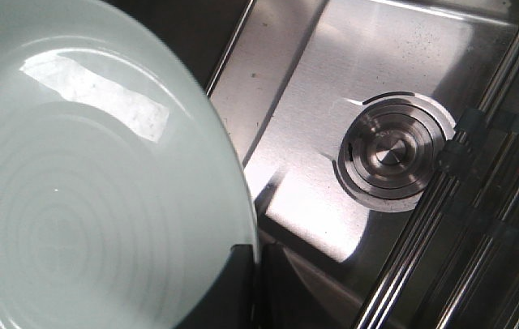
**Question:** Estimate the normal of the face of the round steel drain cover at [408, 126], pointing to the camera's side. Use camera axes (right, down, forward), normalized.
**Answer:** [-0.46, -0.17, -0.87]

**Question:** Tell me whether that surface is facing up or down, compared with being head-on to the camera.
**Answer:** up

